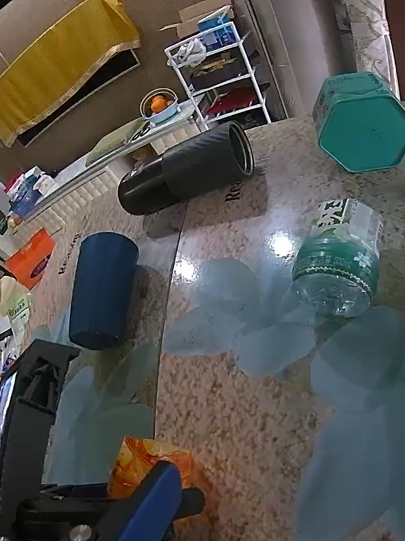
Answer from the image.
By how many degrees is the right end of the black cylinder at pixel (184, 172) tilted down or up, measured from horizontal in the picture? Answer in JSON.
{"direction": "up", "degrees": 25}
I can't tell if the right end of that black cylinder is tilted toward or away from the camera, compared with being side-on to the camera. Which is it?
toward
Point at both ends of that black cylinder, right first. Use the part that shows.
(250, 145) and (121, 205)
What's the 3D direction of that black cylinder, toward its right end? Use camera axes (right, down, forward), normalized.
[0.83, -0.25, -0.51]
